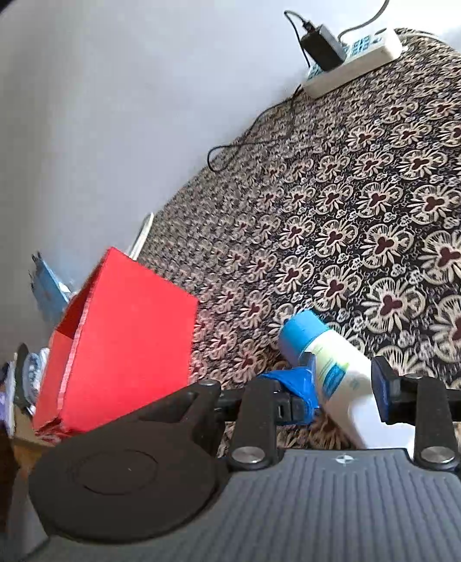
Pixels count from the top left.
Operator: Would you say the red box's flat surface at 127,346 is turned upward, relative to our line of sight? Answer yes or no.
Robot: yes
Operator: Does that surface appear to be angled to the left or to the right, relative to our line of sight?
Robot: to the right
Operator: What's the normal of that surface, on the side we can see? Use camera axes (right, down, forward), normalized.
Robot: [0.66, -0.42, -0.62]
